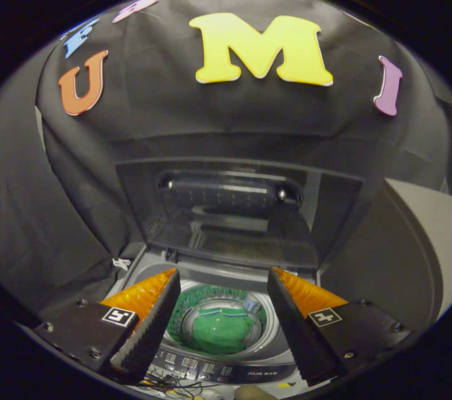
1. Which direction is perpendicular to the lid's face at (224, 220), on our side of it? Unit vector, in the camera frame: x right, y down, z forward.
x=-0.21, y=0.54, z=-0.82
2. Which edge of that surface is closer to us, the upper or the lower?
the upper edge
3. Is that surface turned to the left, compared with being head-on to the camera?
yes
